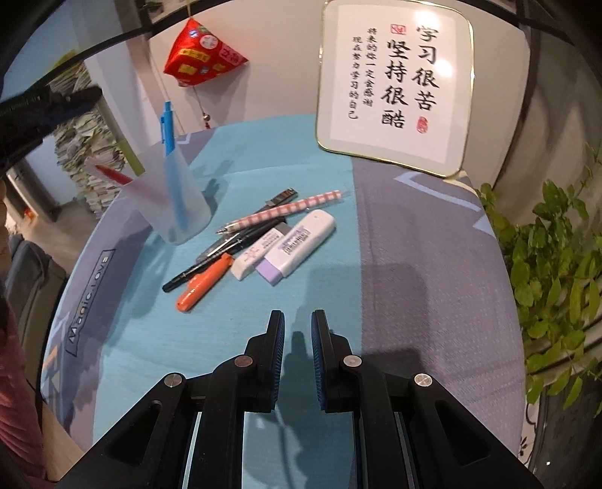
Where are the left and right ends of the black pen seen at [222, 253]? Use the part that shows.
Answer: [163, 290] and [284, 218]
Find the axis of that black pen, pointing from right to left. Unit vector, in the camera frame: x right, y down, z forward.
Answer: [-0.85, 0.49, -0.18]
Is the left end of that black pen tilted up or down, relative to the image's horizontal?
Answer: Down
